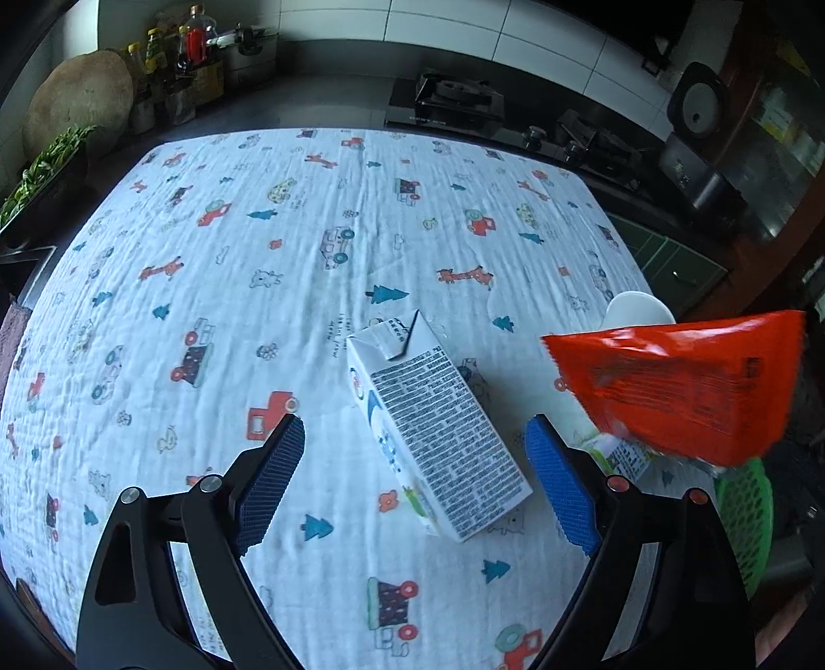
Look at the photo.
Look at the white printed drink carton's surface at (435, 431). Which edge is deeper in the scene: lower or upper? the upper edge
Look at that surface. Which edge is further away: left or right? the right edge
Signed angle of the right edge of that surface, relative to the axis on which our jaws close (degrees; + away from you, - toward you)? 8
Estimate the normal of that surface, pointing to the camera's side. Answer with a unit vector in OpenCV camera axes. x=0.14, y=-0.54, z=-0.83
